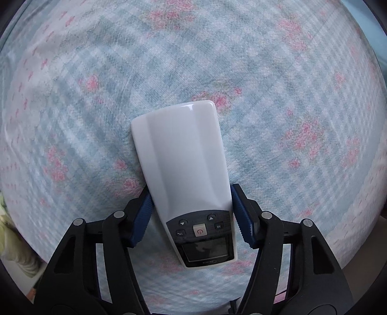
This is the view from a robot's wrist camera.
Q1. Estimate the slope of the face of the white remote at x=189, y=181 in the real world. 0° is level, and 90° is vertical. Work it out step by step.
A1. Normal (right, down, forward): [0.00, 0.21, -0.98]
Up: [0.01, 0.24, -0.97]
Result: 2°.

